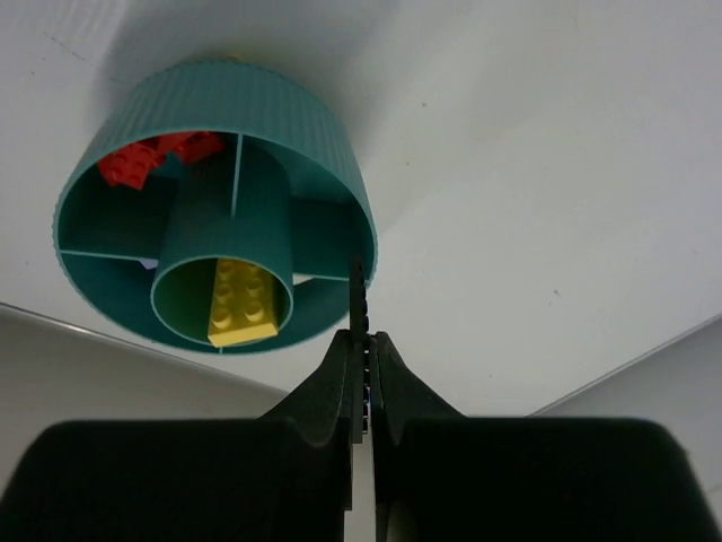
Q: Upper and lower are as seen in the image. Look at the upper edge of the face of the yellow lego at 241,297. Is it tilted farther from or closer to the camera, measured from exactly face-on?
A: Farther.
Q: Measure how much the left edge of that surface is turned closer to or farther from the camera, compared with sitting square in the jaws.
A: 5° farther.
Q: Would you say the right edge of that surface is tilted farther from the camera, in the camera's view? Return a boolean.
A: False
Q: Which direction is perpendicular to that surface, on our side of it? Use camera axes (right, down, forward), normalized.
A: x=-0.09, y=-0.58, z=-0.81
